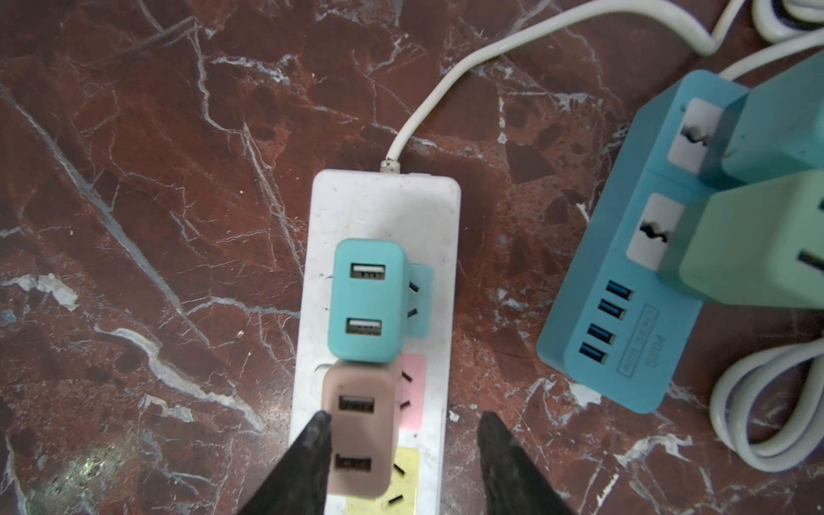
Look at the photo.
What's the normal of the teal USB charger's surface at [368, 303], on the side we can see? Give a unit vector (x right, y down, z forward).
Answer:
x=-0.01, y=-0.10, z=-0.99
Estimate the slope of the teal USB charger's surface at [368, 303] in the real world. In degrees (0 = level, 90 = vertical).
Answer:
2 deg
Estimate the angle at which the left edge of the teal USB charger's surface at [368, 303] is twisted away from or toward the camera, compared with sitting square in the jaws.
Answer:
Away by 4 deg
